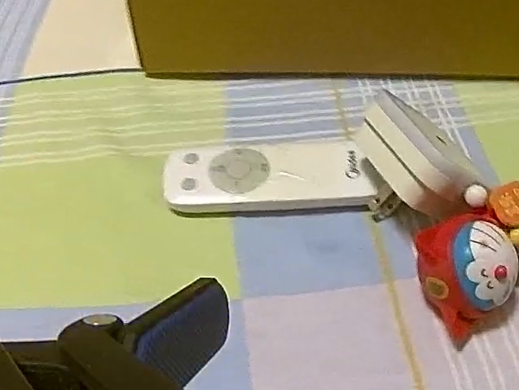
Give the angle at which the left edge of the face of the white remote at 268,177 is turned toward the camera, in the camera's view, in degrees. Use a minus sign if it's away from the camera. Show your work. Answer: Normal (right, down, forward): x=-0.07, y=-0.61, z=-0.79
Result: -4
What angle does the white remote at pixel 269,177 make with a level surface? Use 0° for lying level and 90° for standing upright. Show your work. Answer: Ends: right 376,173; left 162,181
Axis, left to right (right, down, forward): x=1.00, y=-0.05, z=-0.05
Up: x=-0.07, y=-0.63, z=-0.78
Result: 0 deg
